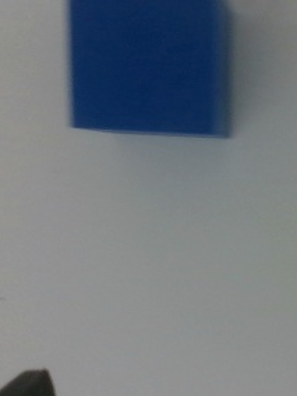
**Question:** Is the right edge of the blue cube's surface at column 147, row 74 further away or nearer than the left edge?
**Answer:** Nearer

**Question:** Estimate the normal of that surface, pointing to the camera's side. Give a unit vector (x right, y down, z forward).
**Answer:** (-0.27, 0.08, -0.96)

